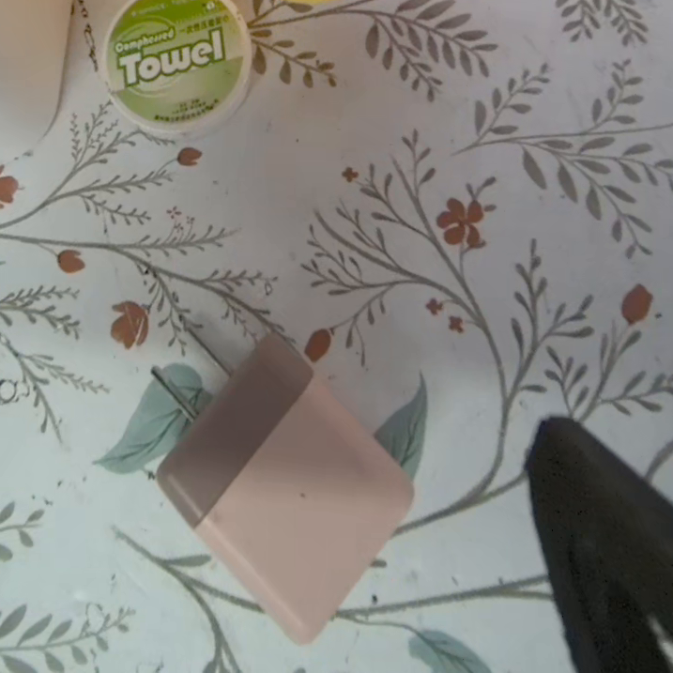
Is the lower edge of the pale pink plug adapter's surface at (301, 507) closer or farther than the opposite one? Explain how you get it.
Normal (right, down, forward): [0.15, 0.09, -0.98]
Result: farther
